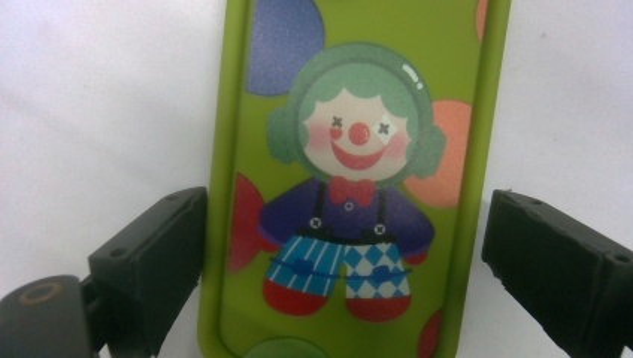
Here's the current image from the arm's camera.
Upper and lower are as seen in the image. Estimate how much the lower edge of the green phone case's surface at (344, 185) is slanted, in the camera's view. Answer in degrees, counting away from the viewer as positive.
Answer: 5
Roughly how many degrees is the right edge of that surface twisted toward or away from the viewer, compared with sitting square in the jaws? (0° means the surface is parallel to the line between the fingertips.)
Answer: 3 degrees away.
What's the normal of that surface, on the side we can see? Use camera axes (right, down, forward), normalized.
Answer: x=0.06, y=0.06, z=-1.00
